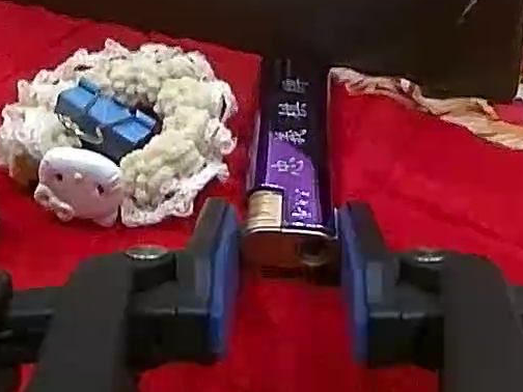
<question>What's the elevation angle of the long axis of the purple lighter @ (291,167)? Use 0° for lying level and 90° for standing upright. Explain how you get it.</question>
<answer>Ends: upper (294,57); lower (287,276)
Axis, lower to upper (right, down, forward): x=0.05, y=-0.53, z=0.85
Up: x=-0.12, y=-0.70, z=-0.70
Result: 13°</answer>
